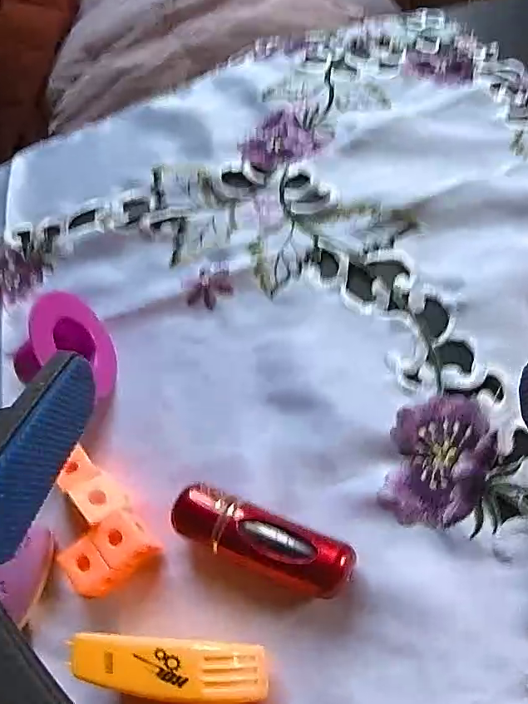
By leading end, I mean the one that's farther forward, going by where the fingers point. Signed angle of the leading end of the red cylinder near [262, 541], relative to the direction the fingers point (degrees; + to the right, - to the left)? -64
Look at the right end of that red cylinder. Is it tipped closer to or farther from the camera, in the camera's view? closer
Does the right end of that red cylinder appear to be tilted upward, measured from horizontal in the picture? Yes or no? no
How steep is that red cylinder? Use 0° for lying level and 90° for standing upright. 1 degree
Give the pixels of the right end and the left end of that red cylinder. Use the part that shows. [348, 579] and [178, 496]
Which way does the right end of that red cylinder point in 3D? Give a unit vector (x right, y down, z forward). x=0.86, y=0.36, z=-0.36
